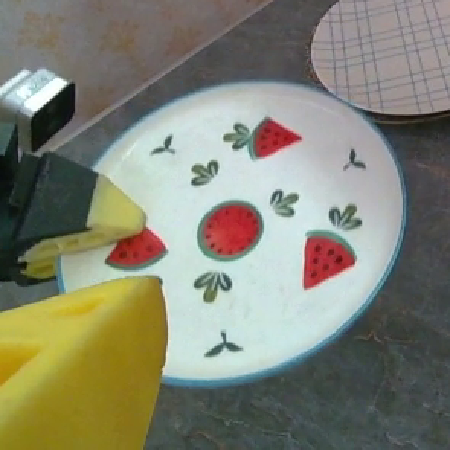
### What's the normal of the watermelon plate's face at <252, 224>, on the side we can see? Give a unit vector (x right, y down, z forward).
(-0.26, -0.49, -0.83)

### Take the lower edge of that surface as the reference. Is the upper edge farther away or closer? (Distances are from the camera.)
Farther away.

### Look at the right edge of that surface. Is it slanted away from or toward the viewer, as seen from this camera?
Toward.

